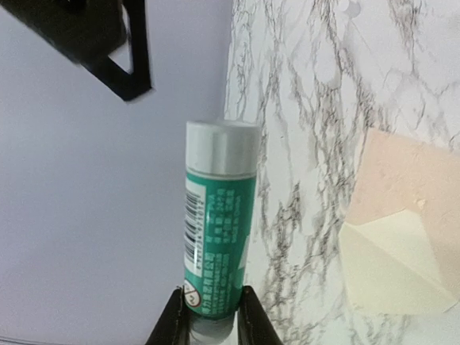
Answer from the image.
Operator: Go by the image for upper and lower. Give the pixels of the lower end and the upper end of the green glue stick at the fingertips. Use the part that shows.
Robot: x=206, y=344 and x=226, y=120
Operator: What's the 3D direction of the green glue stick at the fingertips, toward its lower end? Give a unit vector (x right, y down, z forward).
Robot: (-0.09, 0.96, 0.27)
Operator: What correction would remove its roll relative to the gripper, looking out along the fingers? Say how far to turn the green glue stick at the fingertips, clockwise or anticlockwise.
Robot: Turn it 5 deg anticlockwise.
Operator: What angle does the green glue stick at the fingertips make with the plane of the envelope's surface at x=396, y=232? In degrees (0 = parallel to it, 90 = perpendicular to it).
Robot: 4 deg.
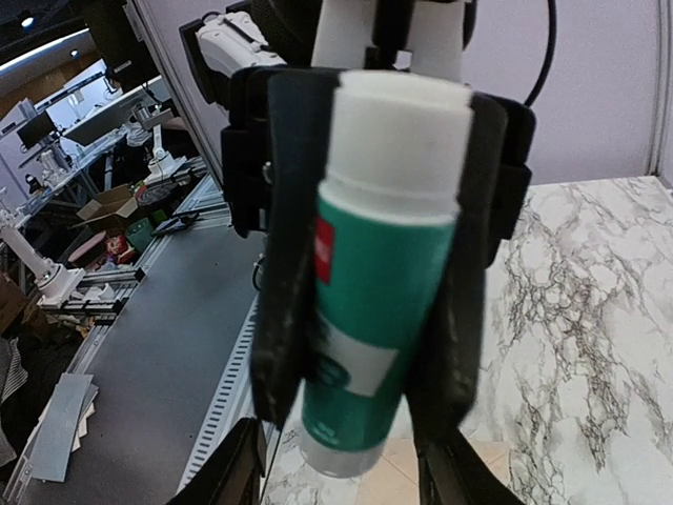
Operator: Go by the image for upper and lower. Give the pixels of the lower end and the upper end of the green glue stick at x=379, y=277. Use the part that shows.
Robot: x=329, y=475 and x=417, y=75
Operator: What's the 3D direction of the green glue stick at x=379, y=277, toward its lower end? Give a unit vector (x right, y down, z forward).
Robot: (-0.15, 0.91, 0.39)
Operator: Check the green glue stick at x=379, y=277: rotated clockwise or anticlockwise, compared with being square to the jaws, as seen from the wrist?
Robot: Clockwise.
